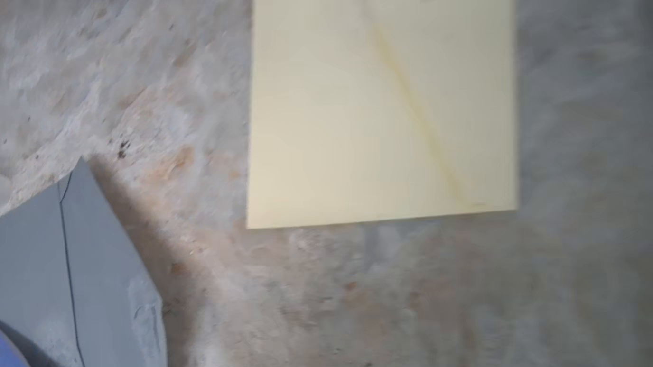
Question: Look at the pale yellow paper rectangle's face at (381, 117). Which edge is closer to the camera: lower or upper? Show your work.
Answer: Normal (right, down, forward): (0.01, -0.38, -0.92)
Result: The lower edge

